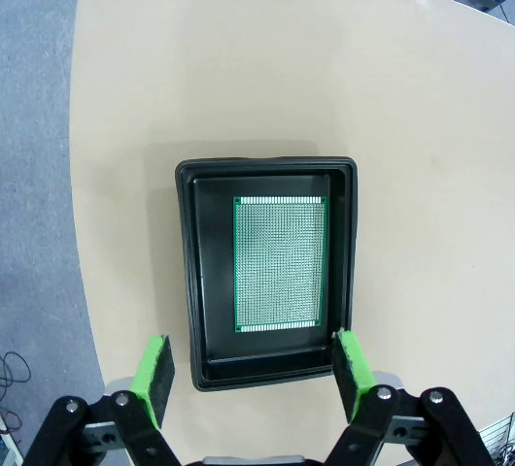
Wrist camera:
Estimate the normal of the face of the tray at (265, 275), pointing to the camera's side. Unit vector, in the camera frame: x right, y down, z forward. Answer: [0.16, 0.19, -0.97]
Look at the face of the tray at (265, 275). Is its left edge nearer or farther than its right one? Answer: Nearer
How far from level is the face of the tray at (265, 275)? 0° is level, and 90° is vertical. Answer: 1 degree
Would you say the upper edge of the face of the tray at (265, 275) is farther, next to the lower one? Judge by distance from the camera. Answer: No
